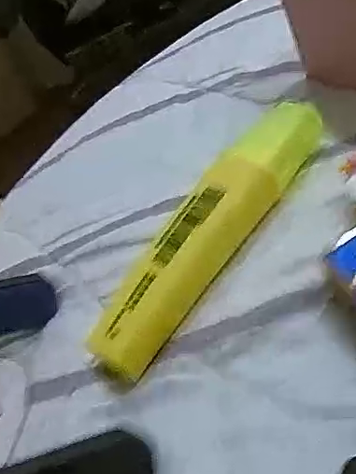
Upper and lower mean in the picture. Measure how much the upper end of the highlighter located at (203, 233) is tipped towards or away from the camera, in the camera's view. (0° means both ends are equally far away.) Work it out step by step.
Ends: upper (312, 106); lower (107, 370)
Axis, lower to upper (right, down, forward): x=0.62, y=-0.74, z=0.24
Result: 17° away
